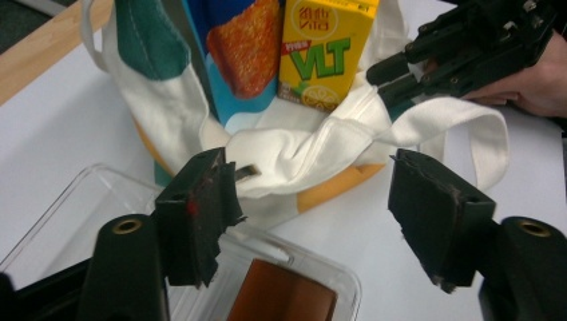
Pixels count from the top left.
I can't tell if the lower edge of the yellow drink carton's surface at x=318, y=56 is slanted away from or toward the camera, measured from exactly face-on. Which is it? away from the camera
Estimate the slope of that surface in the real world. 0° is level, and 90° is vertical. 88°
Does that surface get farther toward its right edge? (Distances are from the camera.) nope
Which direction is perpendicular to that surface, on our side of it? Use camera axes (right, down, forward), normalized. x=-0.31, y=0.80, z=-0.52
